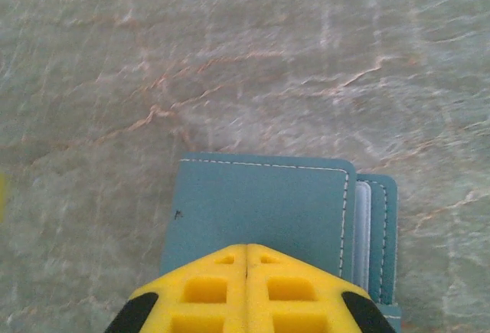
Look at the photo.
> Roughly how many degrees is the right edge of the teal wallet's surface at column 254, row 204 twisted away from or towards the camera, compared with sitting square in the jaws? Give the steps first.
Normal (right, down, forward): x=-0.36, y=-0.16, z=-0.92
Line between the fingertips: x=1.00, y=0.00, z=-0.01
Result: 20 deg towards
